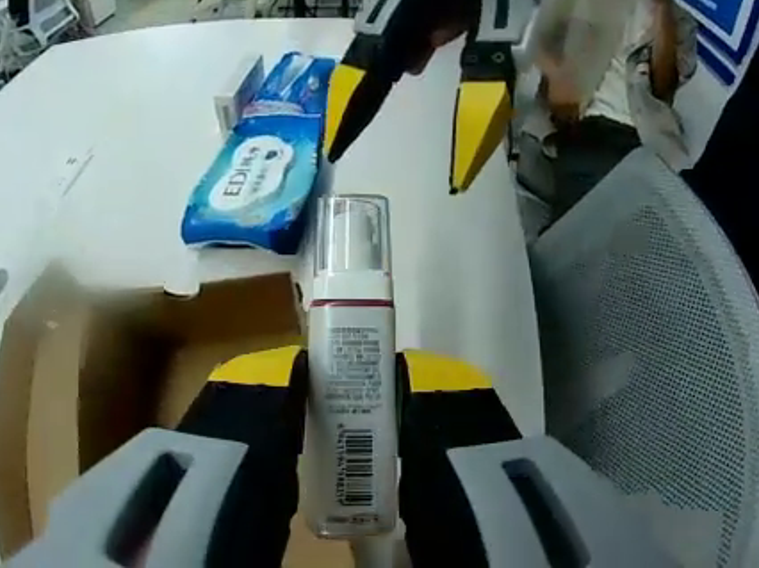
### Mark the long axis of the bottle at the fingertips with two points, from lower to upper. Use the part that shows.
(351, 538) and (351, 196)

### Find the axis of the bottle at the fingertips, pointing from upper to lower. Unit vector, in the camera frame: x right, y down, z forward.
(0.04, 0.93, -0.36)

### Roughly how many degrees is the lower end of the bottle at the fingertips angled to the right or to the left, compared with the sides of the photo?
0°

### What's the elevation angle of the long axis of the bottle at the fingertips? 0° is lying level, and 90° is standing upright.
8°

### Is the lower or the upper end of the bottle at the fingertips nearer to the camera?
lower

